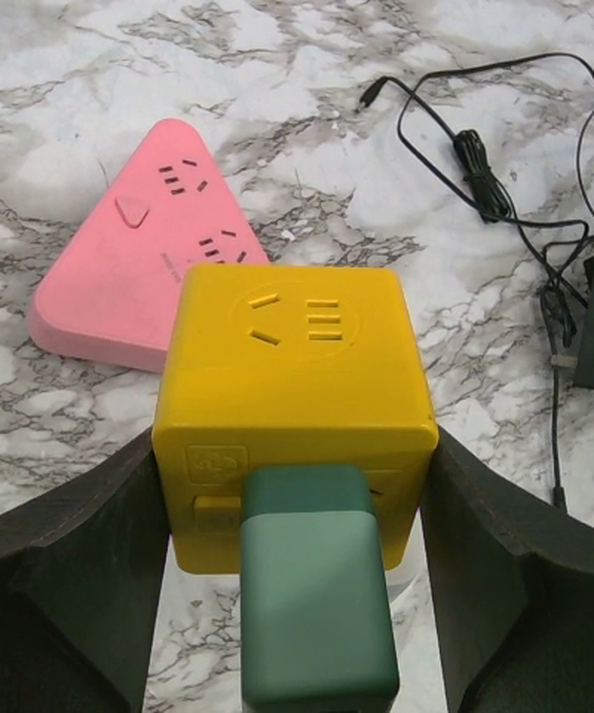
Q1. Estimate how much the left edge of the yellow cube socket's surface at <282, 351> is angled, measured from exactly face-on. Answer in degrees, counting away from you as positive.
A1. -1

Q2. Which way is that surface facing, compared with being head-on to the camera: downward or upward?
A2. Upward.

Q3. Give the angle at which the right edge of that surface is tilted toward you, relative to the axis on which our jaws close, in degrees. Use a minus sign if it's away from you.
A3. -4

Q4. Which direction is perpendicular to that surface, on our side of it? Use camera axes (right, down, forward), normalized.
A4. [0.03, -0.73, -0.68]

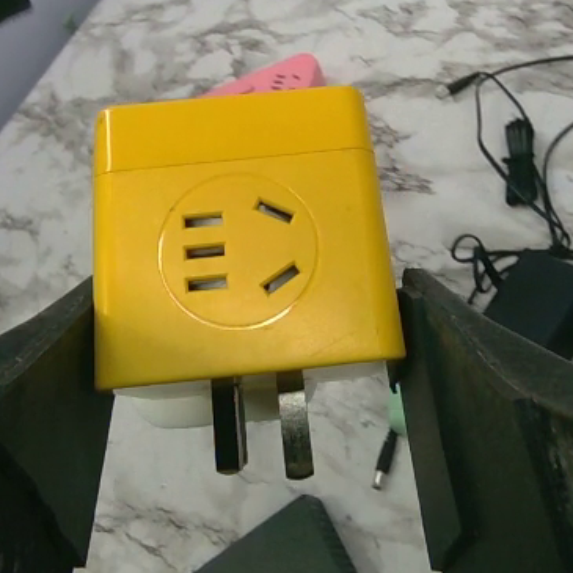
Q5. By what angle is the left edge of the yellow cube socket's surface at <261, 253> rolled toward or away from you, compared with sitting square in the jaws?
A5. Toward me by 2 deg.

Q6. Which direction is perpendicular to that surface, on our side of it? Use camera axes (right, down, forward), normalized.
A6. [0.00, -0.21, -0.98]

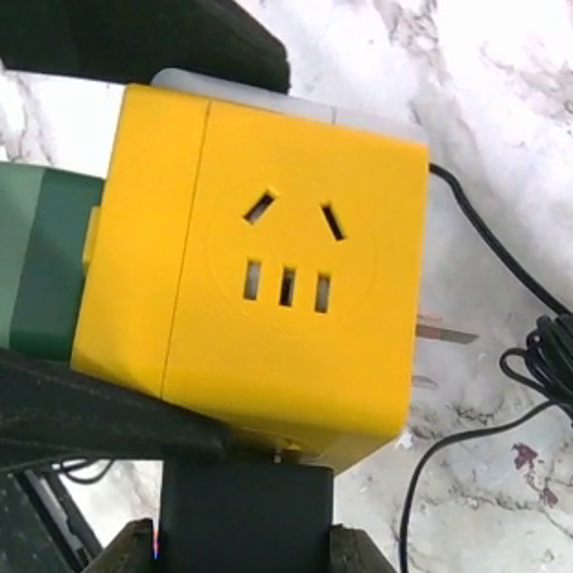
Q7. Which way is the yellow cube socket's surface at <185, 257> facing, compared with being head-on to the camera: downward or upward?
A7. Upward.

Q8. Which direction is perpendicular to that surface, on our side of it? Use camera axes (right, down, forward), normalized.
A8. [0.18, -0.38, -0.91]

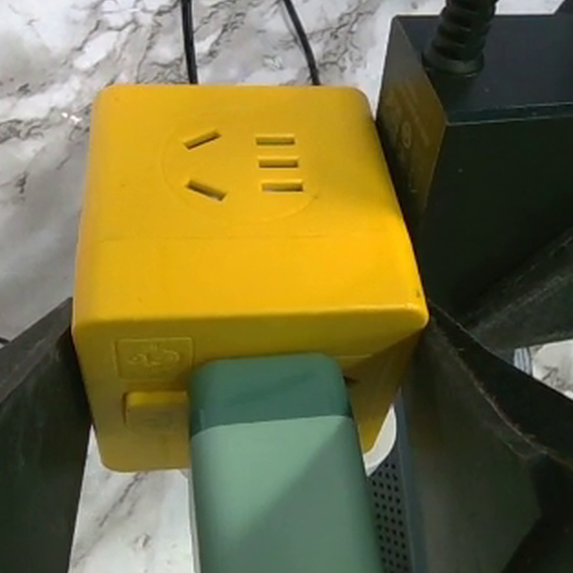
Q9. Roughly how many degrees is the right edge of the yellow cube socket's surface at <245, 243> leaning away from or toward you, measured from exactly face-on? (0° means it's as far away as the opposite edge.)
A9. Away from me by 4 deg.

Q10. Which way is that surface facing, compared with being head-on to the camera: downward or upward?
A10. Upward.

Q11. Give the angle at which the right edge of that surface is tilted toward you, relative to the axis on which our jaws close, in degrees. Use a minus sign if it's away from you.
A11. -6

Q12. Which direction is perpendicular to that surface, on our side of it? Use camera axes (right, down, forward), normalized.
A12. [0.10, -0.57, -0.82]

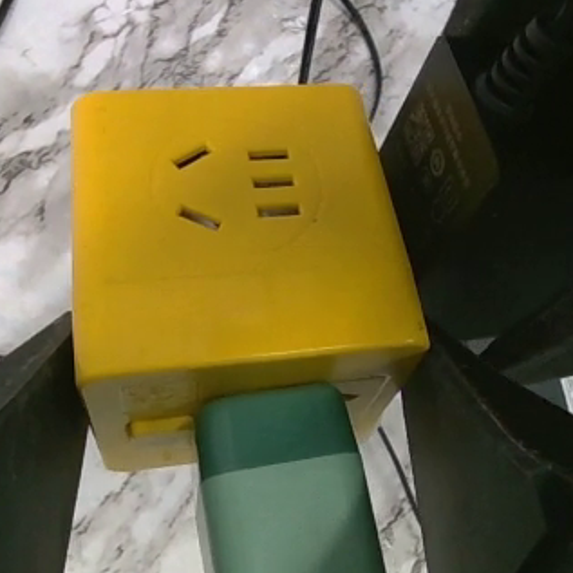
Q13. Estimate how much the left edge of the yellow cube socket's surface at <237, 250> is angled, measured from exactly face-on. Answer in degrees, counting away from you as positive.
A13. -5

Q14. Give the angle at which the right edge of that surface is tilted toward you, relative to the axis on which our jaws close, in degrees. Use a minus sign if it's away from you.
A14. -7

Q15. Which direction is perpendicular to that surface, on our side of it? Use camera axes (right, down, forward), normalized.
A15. [0.13, -0.48, -0.87]

